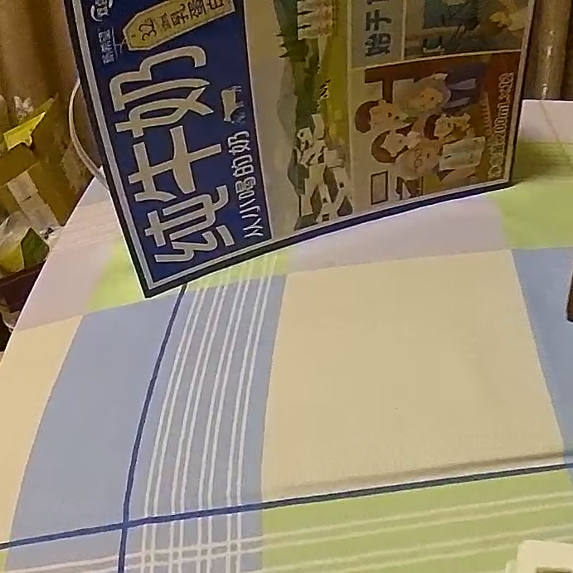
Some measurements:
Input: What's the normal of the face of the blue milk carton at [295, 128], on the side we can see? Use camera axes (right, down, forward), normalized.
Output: [0.30, 0.54, -0.78]
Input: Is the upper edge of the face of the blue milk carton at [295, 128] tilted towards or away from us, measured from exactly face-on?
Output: Towards
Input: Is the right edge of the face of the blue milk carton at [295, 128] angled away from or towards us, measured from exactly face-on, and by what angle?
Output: Away by 17 degrees
